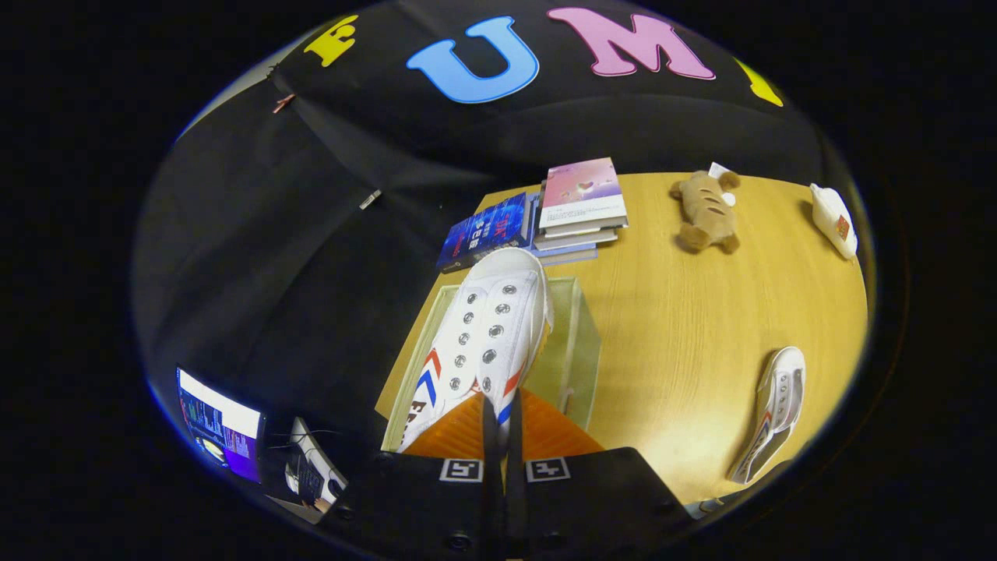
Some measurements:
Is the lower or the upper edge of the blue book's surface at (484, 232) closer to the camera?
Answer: the lower edge
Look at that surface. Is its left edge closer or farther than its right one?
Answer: farther
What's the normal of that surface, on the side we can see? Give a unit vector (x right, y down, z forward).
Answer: [-0.60, -0.51, -0.62]
